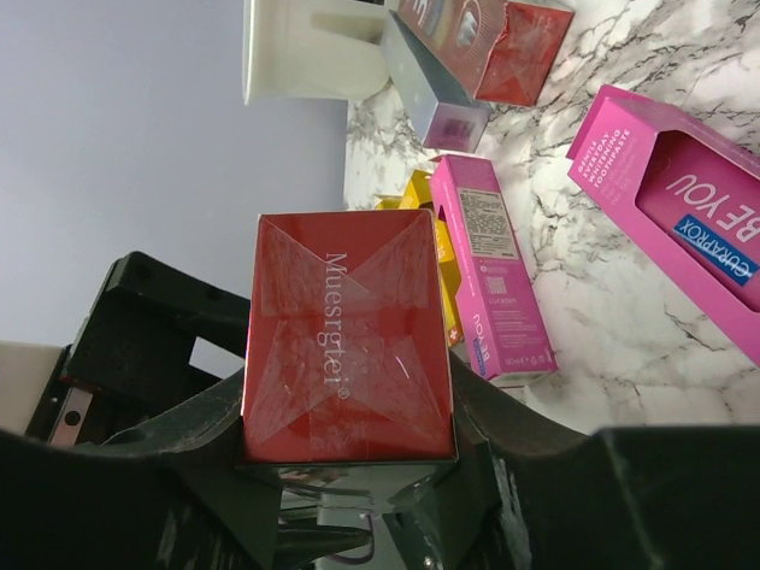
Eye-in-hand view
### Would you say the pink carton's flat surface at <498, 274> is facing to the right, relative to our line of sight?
Yes

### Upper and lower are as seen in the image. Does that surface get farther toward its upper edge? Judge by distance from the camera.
Yes

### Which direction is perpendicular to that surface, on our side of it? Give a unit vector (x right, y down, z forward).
(0.26, -0.48, -0.84)

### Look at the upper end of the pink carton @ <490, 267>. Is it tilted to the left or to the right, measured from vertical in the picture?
Left

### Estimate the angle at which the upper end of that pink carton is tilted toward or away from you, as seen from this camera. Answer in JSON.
{"direction": "away", "degrees": 27}

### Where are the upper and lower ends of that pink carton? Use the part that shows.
<460, 151> and <519, 385>

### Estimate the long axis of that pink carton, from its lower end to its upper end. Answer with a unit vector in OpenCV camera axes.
(-0.12, -0.89, 0.44)

